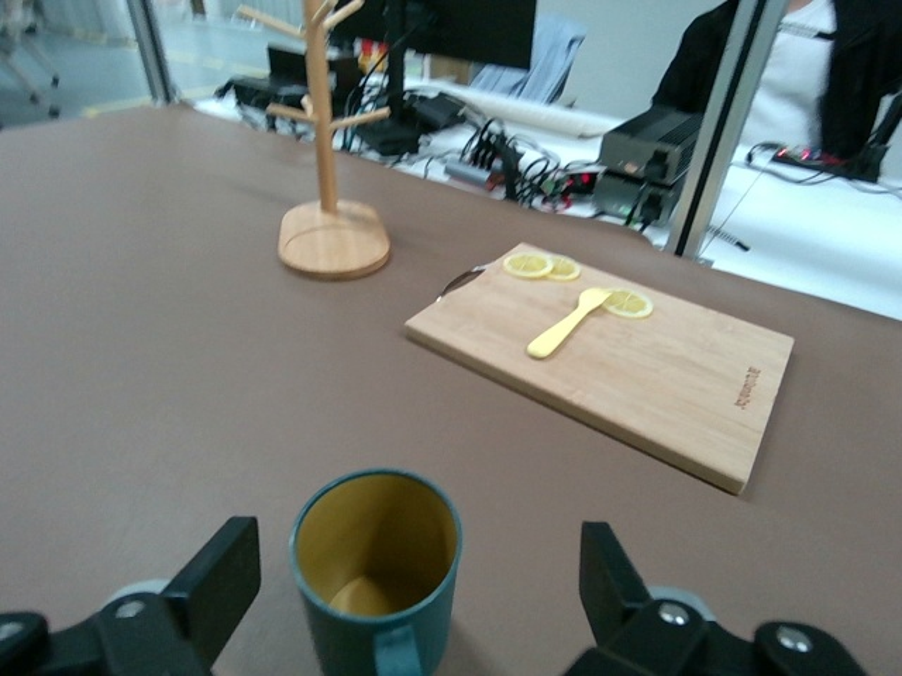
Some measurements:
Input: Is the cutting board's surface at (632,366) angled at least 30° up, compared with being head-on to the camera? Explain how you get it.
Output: Normal (right, down, forward): (0.05, -0.81, -0.59)
Result: Yes
